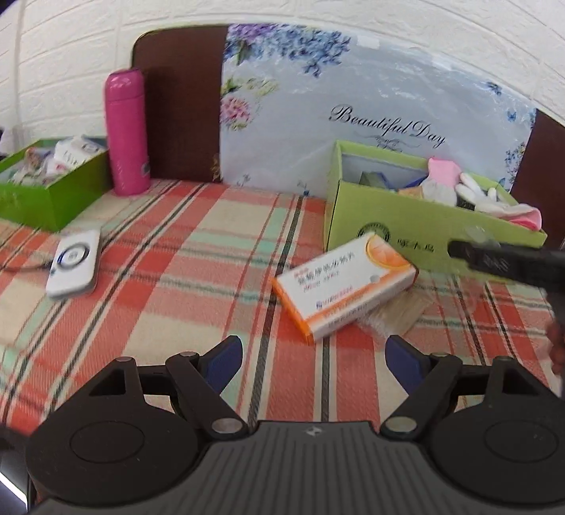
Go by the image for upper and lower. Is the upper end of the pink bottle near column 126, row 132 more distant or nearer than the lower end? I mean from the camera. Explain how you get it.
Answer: Ends: upper column 126, row 68; lower column 132, row 195
Axis, lower to upper (right, down, forward): [0.11, -0.77, -0.62]
Result: nearer
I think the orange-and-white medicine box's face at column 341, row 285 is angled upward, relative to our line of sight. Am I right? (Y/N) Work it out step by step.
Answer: Normal (right, down, forward): [-0.16, -0.67, -0.73]
Result: Y
